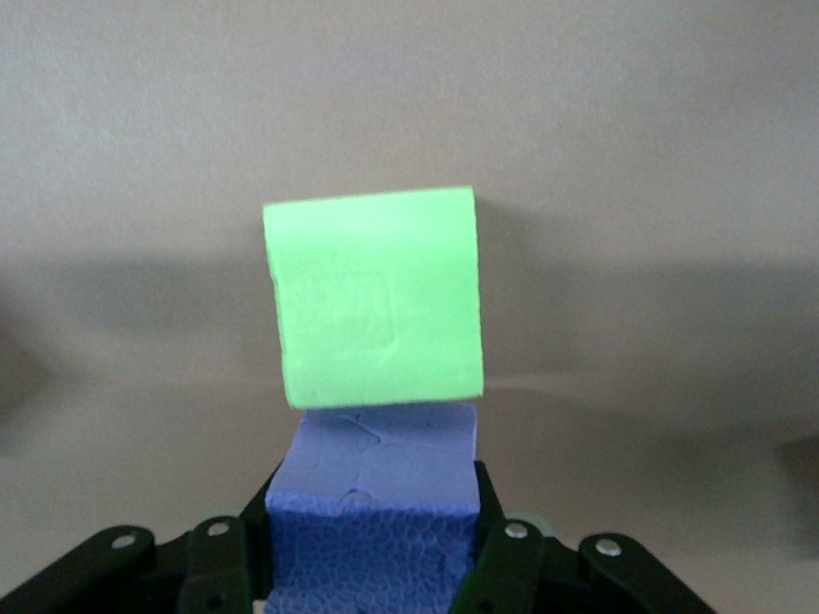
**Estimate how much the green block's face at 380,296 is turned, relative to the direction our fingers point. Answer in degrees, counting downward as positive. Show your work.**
Normal (right, down, forward): (-0.01, 0.20, -0.98)
Fingers: (0.01, -0.08, 1.00)
Result: 7

